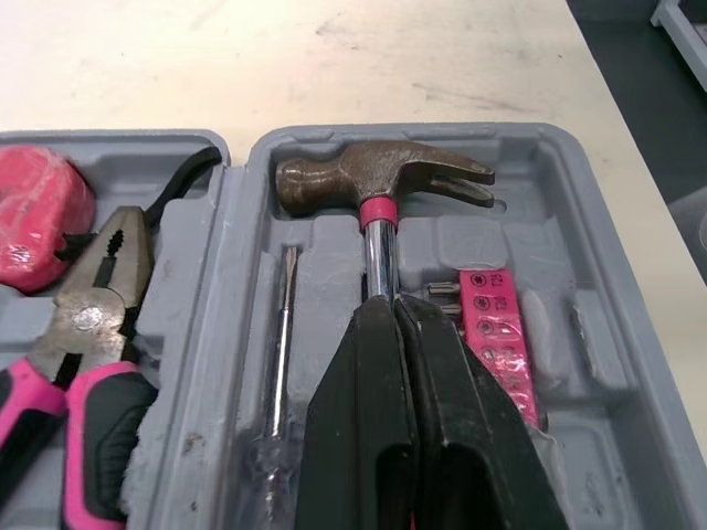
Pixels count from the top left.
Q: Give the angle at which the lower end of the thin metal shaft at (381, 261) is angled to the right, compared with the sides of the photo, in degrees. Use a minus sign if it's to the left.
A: 3
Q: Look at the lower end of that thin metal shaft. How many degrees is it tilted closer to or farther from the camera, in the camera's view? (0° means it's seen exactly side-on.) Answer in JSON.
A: {"direction": "closer", "degrees": 37}
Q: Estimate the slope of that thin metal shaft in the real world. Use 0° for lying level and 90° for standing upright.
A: 1°
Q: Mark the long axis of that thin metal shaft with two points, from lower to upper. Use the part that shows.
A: (384, 303) and (379, 220)
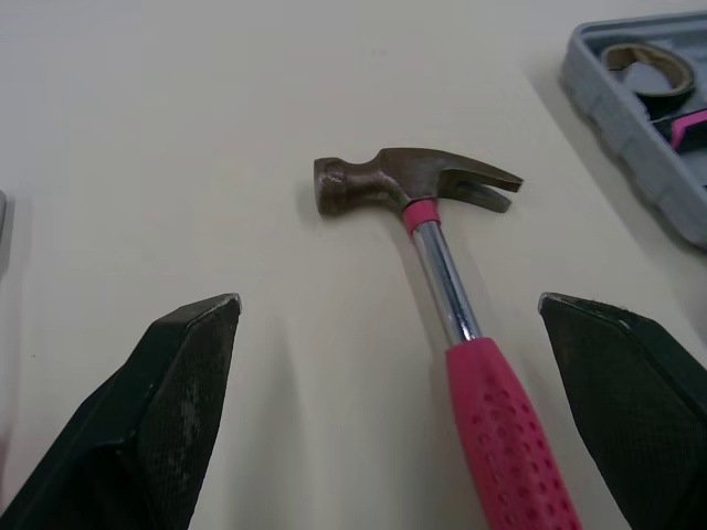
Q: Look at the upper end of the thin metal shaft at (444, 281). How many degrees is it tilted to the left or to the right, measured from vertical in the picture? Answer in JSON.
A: {"direction": "left", "degrees": 19}
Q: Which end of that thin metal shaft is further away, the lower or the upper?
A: Upper
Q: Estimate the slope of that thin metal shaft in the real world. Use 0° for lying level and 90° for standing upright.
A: 2°
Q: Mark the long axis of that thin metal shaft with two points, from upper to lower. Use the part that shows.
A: (424, 223) and (465, 341)
